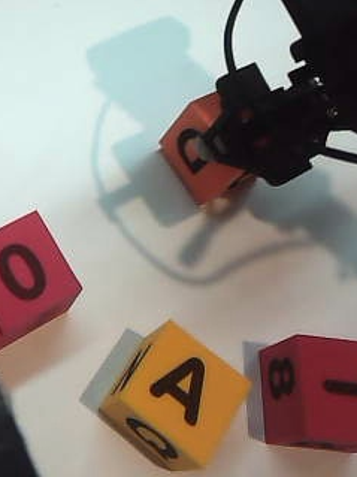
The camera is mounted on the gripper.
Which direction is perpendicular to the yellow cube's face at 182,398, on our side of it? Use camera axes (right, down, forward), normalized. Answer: x=0.30, y=-0.32, z=-0.90
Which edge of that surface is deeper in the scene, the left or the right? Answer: Right
